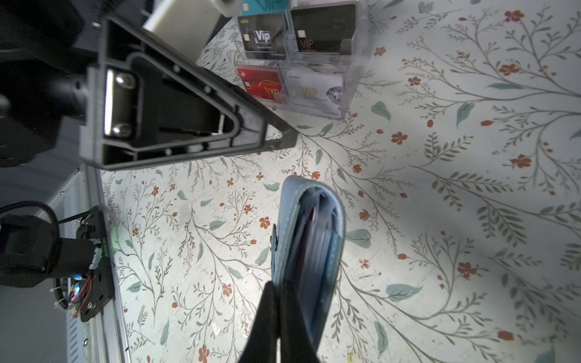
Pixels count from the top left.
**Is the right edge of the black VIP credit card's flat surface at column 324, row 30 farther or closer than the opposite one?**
closer

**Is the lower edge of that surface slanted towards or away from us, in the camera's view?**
away

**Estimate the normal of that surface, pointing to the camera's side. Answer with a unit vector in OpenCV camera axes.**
x=-0.50, y=0.78, z=-0.37

